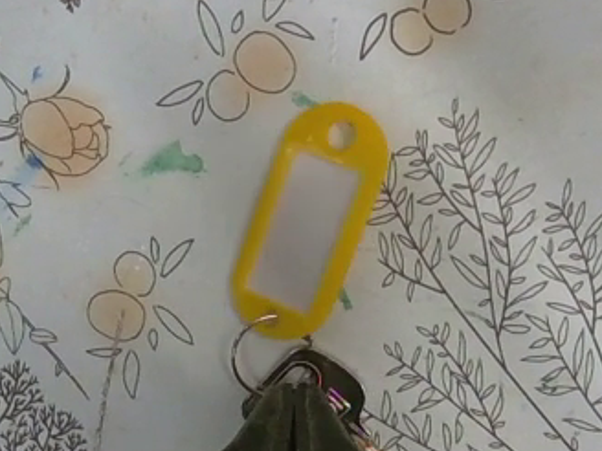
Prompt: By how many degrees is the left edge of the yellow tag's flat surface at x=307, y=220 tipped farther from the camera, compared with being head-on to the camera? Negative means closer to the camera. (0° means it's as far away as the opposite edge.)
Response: 4

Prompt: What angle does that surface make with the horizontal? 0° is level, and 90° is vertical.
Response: 0 deg

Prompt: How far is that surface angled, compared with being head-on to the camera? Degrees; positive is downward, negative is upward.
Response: 4

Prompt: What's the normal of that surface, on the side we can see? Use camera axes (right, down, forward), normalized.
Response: (-0.07, 0.07, -1.00)

